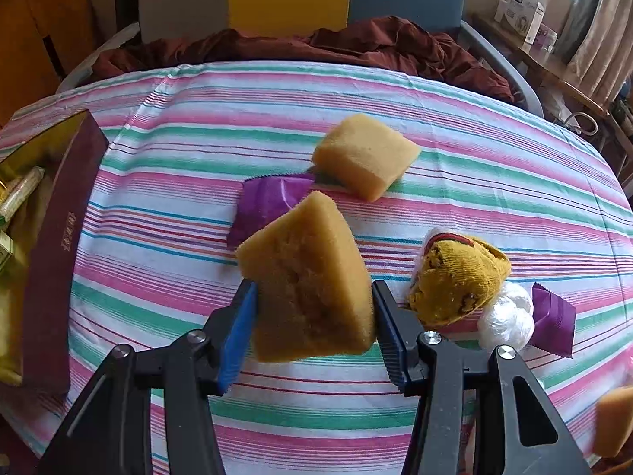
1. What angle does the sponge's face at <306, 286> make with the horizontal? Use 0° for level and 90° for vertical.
36 deg.
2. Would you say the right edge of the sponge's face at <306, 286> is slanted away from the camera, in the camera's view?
No.
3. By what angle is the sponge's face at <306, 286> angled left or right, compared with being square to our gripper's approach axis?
27 deg left.
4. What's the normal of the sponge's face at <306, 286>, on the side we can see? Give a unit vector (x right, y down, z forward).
x=-0.41, y=-0.05, z=-0.91
